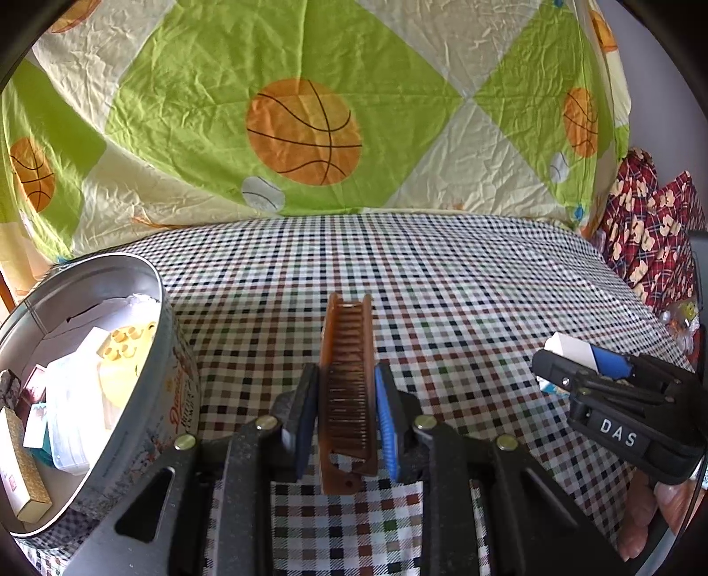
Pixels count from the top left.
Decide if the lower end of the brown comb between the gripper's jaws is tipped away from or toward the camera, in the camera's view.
toward the camera
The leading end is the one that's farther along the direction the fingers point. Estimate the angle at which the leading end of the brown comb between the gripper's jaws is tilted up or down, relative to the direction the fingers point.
38 degrees up
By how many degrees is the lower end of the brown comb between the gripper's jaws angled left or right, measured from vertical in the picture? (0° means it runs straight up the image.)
1 degree right
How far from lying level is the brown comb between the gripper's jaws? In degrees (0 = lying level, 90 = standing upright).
14 degrees
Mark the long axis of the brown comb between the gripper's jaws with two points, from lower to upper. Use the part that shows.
(349, 495) and (346, 292)
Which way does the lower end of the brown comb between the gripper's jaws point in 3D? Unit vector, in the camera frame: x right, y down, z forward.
[0.03, 0.77, -0.64]
